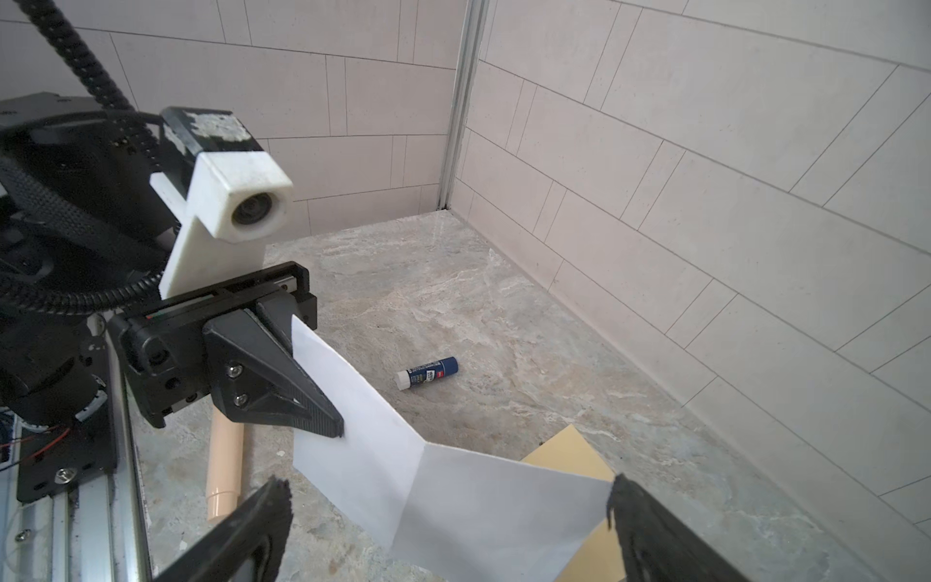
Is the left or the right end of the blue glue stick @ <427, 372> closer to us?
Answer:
The left end
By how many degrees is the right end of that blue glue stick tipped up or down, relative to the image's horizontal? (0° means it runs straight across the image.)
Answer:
16 degrees up
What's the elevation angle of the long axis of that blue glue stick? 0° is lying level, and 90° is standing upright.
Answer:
0 degrees
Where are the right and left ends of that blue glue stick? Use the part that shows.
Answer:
<457, 364> and <396, 382>
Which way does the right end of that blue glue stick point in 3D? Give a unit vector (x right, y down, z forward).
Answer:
x=0.86, y=-0.14, z=0.48
